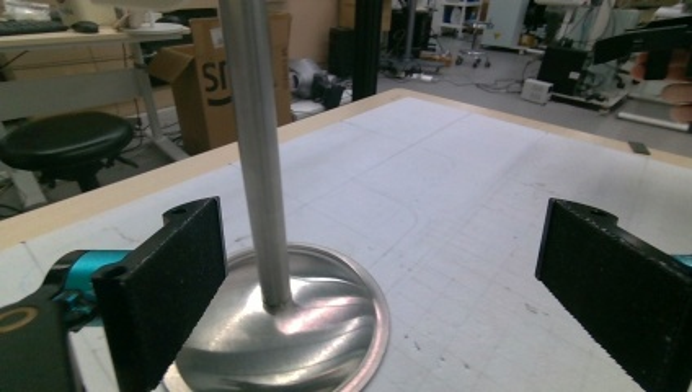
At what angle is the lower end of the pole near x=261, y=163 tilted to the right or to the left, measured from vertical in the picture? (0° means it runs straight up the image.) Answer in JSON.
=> {"direction": "right", "degrees": 6}
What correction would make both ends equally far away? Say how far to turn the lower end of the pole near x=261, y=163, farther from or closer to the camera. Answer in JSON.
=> {"turn": "closer", "degrees": 30}
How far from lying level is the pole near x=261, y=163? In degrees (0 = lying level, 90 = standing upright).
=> 89°.
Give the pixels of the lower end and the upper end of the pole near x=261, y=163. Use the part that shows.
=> x=277, y=312 and x=244, y=0
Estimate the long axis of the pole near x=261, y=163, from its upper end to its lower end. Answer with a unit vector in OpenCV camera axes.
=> x=-0.03, y=0.86, z=0.52
